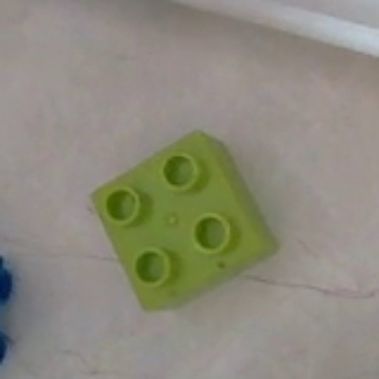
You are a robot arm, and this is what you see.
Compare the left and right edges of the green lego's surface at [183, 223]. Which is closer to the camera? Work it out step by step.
Normal (right, down, forward): [-0.30, -0.11, -0.95]
Result: right
